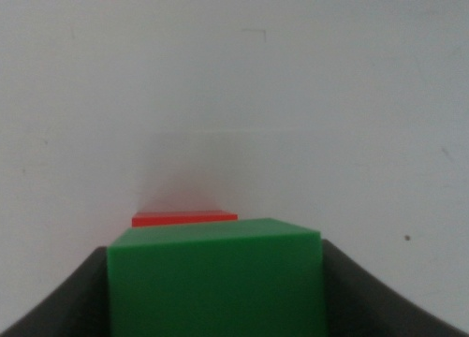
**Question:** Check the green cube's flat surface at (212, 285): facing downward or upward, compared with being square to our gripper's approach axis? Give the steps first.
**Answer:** Normal (right, down, forward): x=0.19, y=-0.10, z=-0.98
Fingers: x=-0.07, y=-0.36, z=0.93
Result: Up

